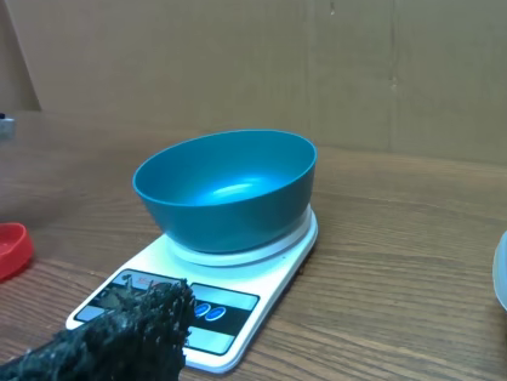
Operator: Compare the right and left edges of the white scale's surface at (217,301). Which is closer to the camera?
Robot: The right edge
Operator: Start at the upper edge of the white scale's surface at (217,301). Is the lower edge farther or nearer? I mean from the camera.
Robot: Nearer
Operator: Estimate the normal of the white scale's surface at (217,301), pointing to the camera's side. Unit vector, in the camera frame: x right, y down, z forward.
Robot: [-0.19, -0.82, -0.54]
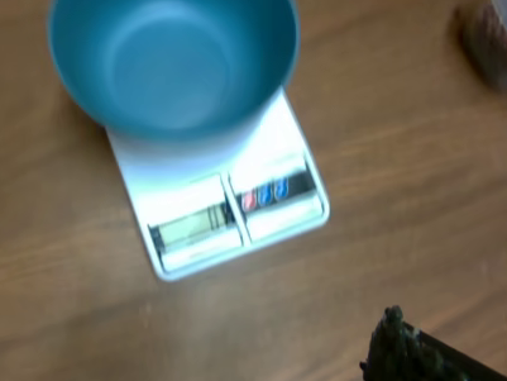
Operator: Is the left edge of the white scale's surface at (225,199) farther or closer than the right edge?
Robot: Closer
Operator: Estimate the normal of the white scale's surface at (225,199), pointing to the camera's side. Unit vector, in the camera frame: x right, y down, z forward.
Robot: [0.25, -0.13, -0.96]
